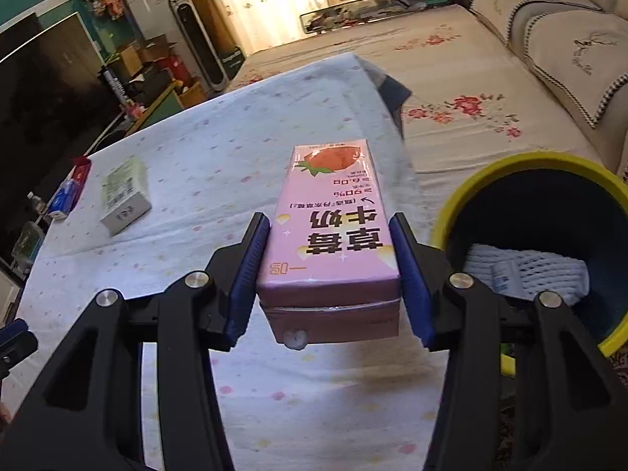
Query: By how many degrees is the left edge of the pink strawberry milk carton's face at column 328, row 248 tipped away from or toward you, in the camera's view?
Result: Away by 6 deg
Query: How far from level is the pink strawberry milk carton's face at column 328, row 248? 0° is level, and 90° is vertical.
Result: 21 deg
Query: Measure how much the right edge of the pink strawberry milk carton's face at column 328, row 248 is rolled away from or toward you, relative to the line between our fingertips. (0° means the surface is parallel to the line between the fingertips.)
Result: Toward by 4 deg
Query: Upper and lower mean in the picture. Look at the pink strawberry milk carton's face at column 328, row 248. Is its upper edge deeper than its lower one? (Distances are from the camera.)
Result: Yep
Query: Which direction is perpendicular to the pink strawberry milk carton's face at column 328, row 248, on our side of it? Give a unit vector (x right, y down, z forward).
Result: x=-0.09, y=-0.78, z=-0.62
